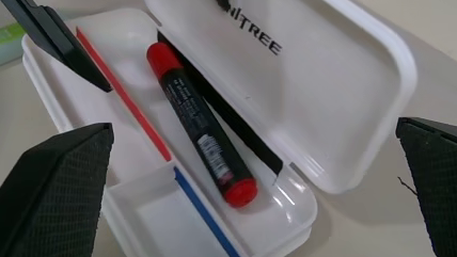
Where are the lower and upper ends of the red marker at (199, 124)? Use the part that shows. (247, 203) and (152, 45)
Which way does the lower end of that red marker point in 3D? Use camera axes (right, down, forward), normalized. x=0.46, y=0.70, z=-0.54
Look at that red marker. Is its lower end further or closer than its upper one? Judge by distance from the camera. Closer.
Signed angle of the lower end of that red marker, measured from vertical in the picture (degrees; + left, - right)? -31
